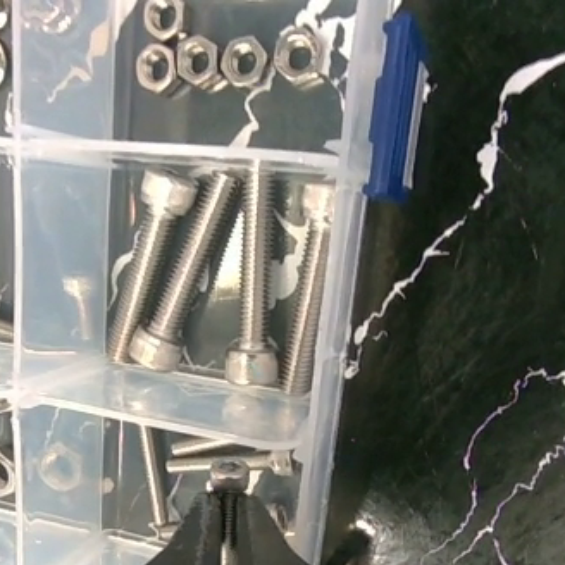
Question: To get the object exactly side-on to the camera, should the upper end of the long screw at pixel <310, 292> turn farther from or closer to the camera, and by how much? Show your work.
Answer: Ends: upper <325, 184>; lower <294, 395>
Axis, lower to upper (right, down, forward): [0.13, -0.98, -0.13]
Result: Turn it farther from the camera by 8°.

